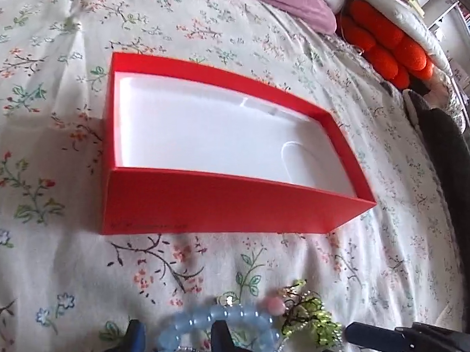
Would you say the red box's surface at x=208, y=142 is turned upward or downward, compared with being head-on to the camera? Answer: up
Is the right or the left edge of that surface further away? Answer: right
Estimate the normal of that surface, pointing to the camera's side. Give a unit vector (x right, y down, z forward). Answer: x=0.54, y=-0.50, z=-0.68
